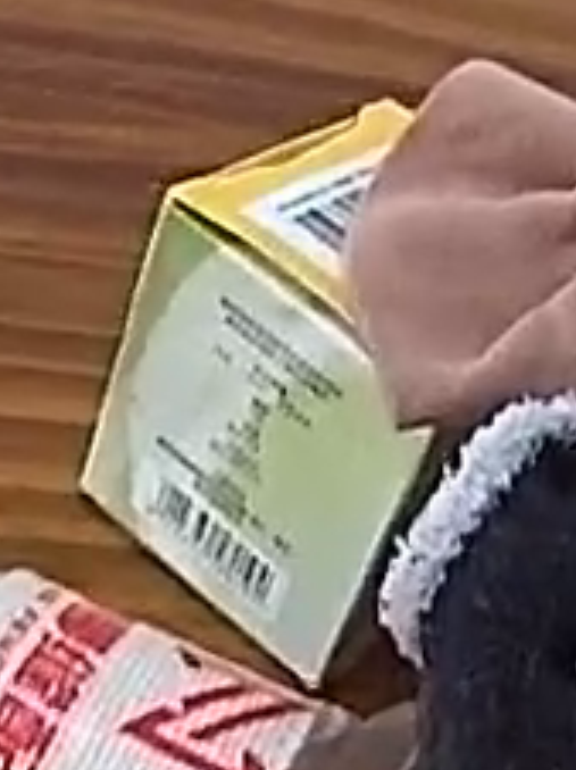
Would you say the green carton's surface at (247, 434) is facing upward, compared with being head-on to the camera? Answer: No
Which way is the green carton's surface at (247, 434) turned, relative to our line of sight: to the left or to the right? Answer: Left
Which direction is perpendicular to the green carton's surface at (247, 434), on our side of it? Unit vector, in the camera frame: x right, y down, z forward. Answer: [-0.60, 0.37, -0.71]
